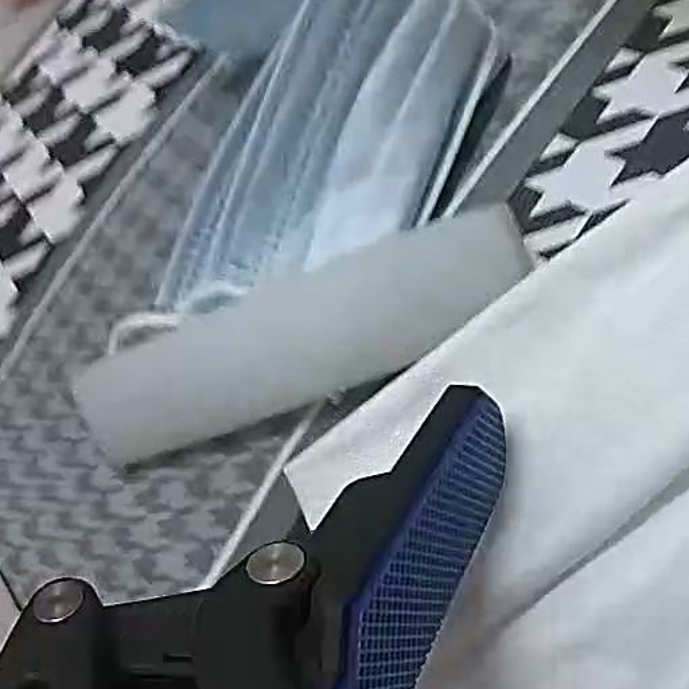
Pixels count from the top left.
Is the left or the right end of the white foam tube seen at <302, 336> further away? left
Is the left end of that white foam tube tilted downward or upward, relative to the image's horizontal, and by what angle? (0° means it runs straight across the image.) 24 degrees down
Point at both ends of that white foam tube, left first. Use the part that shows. <88, 432> and <522, 240>
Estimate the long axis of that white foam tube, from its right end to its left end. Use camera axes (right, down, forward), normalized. [-0.83, 0.35, 0.43]
